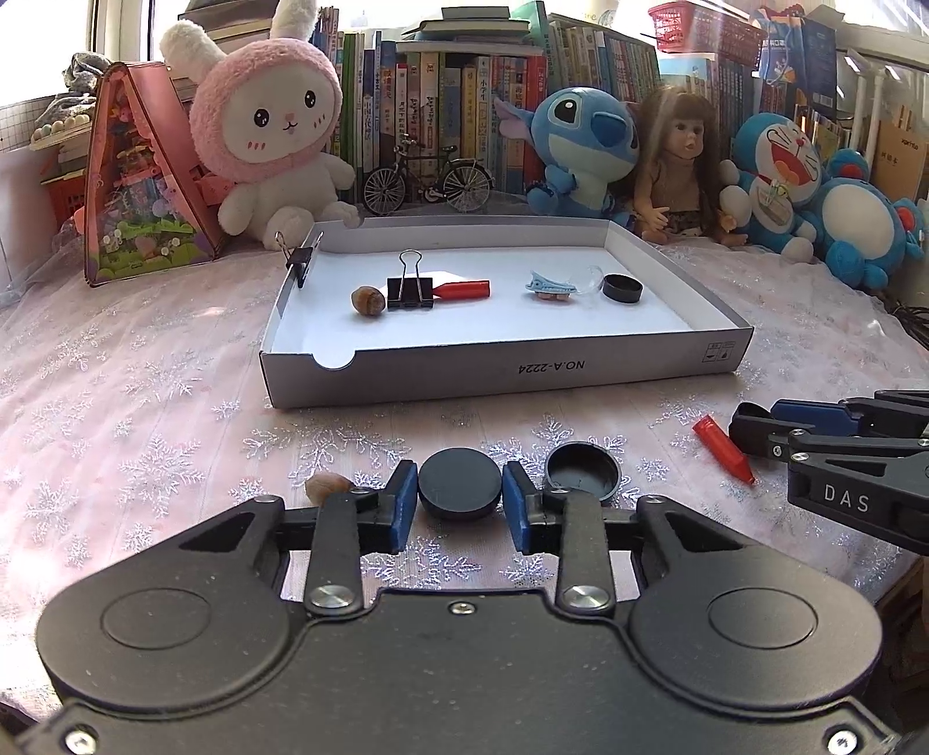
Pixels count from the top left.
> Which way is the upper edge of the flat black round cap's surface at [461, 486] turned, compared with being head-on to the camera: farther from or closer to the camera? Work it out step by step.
Normal (right, down, forward): (0.02, -0.64, -0.77)
Result: Farther.
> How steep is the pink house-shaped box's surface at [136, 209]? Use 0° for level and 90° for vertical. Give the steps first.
Normal (right, down, forward): (0.26, 0.47, -0.84)
Up: (0.05, -0.80, -0.60)
Result: 82 degrees.
